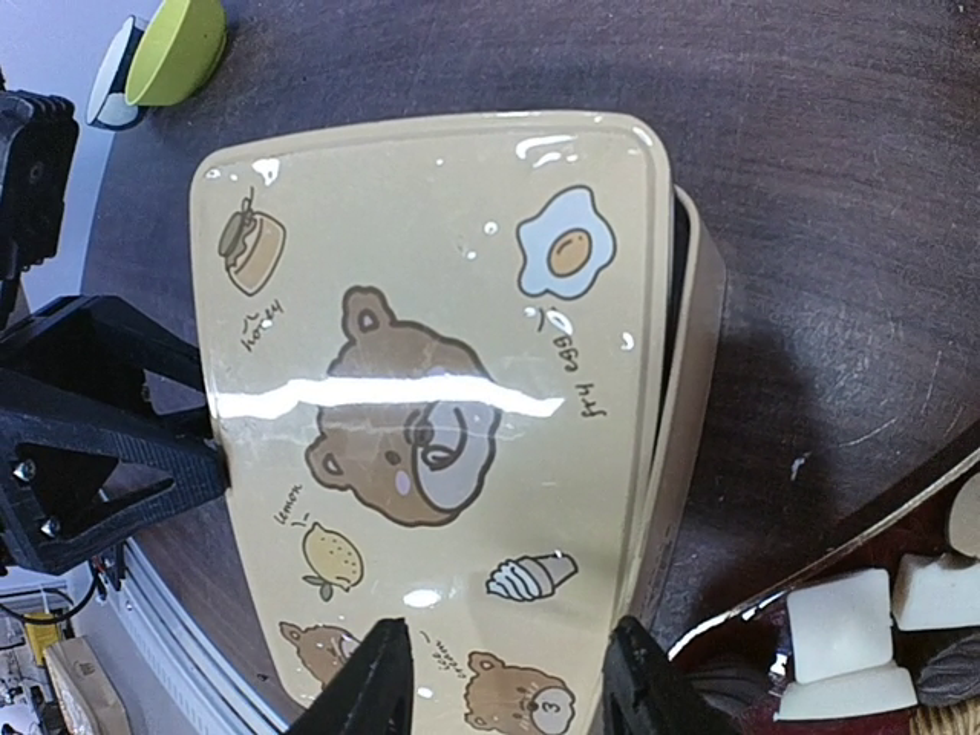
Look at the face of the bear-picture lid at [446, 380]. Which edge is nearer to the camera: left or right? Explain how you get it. Normal (right, down, forward): (-0.28, 0.25, -0.93)
Result: right
